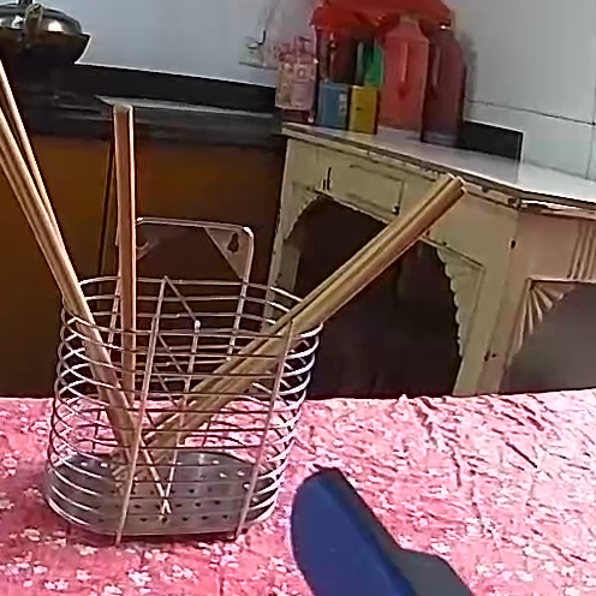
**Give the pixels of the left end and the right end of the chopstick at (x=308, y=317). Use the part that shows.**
(x=147, y=445) and (x=460, y=180)

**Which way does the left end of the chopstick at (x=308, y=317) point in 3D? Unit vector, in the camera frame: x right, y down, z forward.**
[-0.77, 0.63, 0.11]

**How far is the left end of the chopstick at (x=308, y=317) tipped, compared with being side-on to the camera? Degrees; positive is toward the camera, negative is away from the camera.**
-7

